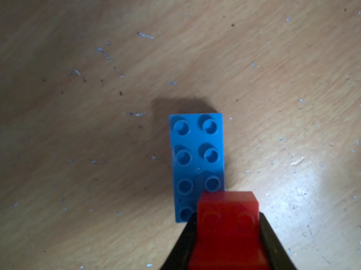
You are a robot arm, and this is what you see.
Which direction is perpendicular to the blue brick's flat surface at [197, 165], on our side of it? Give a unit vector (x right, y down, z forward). (-0.21, 0.11, -0.97)
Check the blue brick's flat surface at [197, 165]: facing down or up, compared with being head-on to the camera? down
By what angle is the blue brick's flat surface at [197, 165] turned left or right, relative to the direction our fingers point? 3 degrees right
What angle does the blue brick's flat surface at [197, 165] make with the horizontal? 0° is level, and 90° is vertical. 2 degrees
